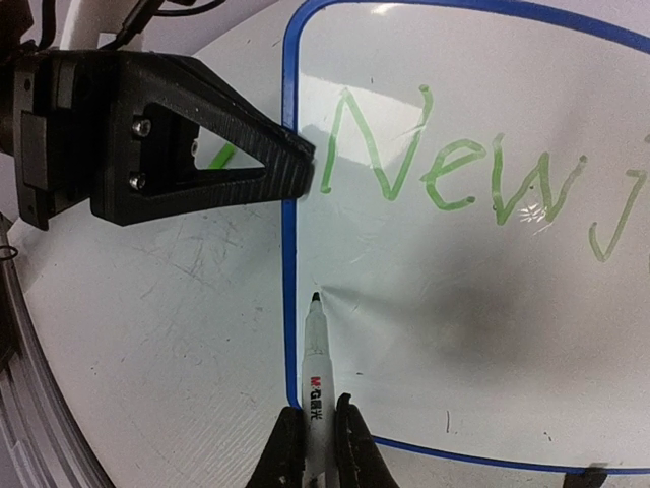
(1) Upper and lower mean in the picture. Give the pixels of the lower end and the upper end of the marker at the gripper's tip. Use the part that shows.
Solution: 320,487 and 314,293
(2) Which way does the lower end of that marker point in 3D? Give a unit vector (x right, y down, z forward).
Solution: x=0.04, y=0.43, z=-0.90
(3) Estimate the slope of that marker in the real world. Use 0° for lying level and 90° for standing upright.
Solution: 32°
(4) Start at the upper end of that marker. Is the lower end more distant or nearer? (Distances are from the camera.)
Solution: nearer
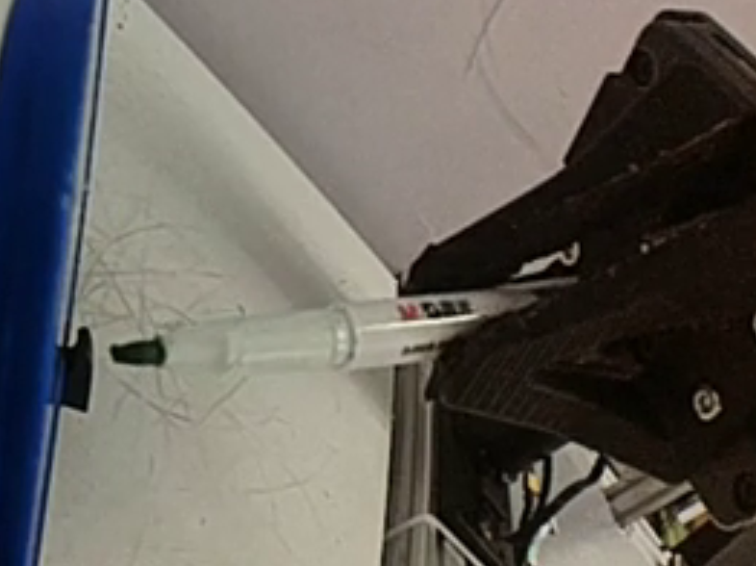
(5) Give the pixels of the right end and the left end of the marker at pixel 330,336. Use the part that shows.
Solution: 548,305 and 111,361
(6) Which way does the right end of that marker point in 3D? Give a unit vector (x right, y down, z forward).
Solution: x=0.82, y=-0.08, z=0.57
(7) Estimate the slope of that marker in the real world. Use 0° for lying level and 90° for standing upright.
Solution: 30°
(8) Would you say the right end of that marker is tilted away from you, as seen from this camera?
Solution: yes
